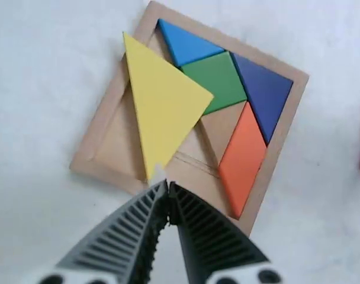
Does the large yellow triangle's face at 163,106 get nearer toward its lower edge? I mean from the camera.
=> Yes.
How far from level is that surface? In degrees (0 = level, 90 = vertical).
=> 2 degrees.
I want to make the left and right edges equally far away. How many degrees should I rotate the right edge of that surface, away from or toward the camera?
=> Turn it 4 degrees toward the camera.
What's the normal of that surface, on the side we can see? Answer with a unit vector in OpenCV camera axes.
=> [0.14, -0.08, -0.99]
